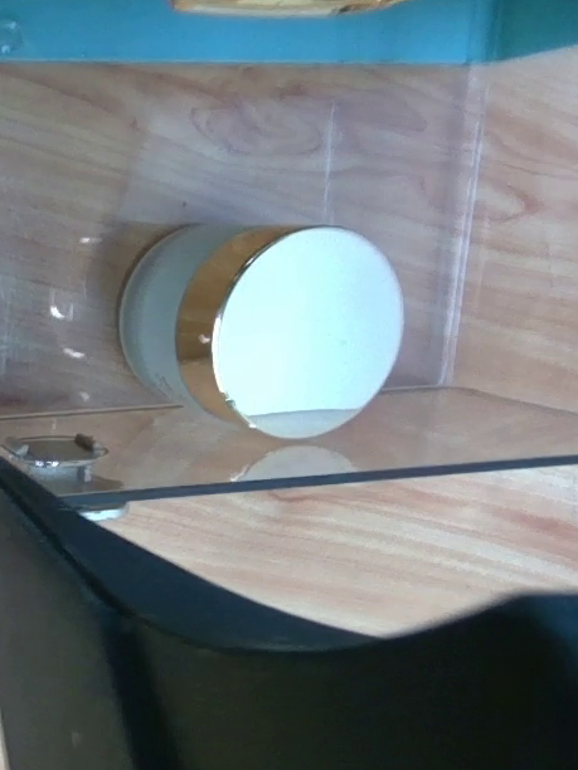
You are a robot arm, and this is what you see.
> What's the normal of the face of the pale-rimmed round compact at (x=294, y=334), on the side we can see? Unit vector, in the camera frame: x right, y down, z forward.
[0.61, 0.17, -0.77]
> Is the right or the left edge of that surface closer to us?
left
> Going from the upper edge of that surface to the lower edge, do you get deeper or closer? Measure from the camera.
deeper
